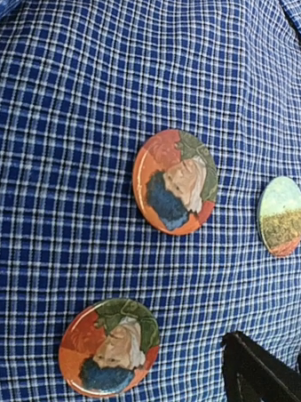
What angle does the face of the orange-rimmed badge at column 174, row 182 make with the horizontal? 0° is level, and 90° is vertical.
1 degree
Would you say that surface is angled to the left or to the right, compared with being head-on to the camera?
to the right
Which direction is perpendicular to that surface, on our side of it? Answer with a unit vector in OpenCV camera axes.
[0.48, -0.05, -0.87]
